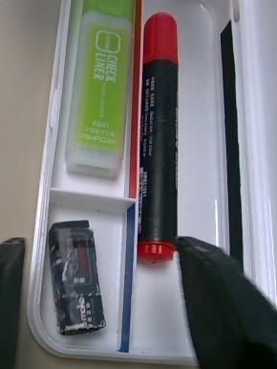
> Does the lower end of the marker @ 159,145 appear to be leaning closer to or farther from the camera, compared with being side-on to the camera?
closer to the camera
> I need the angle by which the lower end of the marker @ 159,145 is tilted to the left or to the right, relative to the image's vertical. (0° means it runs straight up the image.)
to the left by 1 deg
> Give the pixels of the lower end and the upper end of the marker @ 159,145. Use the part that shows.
156,262 and 162,14
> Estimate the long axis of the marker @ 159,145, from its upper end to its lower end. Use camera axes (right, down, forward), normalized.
x=-0.03, y=0.91, z=-0.41
